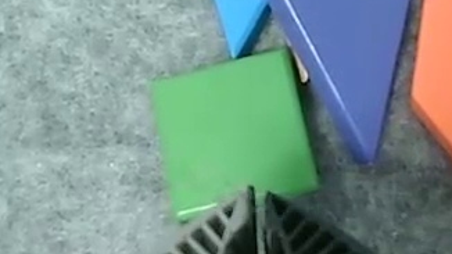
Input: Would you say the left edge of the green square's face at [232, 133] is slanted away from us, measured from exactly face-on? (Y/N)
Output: Y
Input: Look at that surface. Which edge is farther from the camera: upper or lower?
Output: The upper edge.
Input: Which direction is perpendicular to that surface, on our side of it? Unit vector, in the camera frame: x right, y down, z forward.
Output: x=-0.28, y=-0.19, z=-0.94
